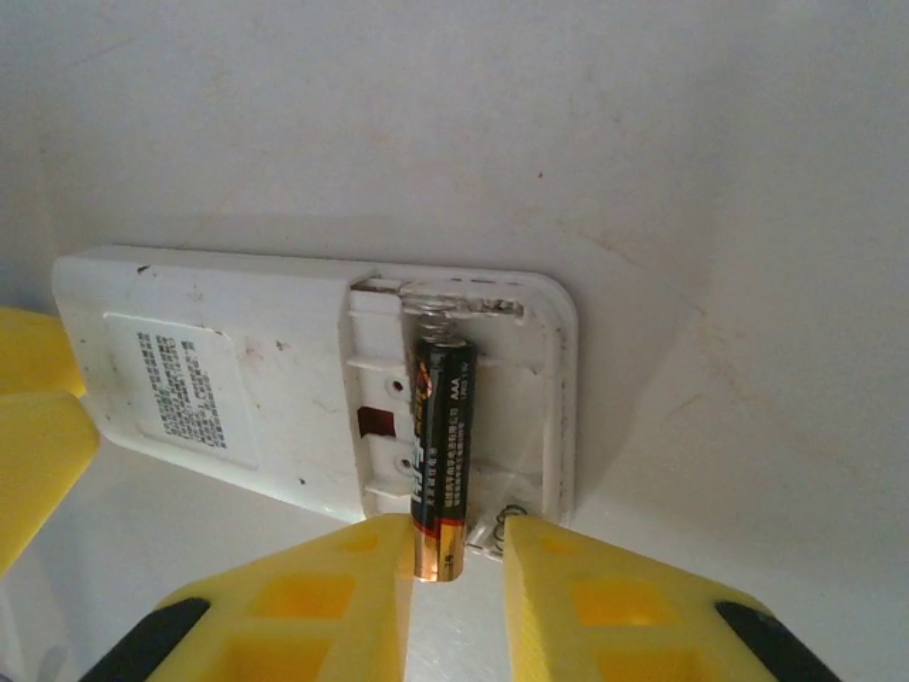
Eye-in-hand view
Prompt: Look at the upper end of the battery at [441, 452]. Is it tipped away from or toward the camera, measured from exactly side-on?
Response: toward

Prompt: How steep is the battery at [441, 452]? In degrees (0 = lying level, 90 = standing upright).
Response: 6 degrees

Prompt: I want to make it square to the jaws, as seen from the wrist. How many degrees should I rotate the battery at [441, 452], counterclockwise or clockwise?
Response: turn it 1 degree counterclockwise

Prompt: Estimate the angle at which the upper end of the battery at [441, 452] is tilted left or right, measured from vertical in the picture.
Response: 0 degrees

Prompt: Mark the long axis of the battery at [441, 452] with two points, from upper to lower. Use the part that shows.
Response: [442, 333] and [440, 580]

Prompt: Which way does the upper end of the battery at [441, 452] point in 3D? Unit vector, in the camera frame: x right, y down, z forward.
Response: (0.01, -0.97, -0.25)

